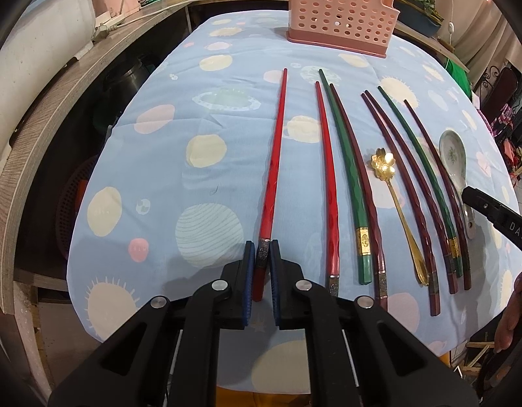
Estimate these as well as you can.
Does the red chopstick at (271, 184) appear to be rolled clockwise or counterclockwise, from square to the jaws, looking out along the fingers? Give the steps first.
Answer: Ends: upper (285, 68); lower (255, 301)
Axis, lower to upper (right, down, forward): x=0.14, y=-0.92, z=0.37
Fingers: x=-0.01, y=-0.31, z=0.95
Result: clockwise
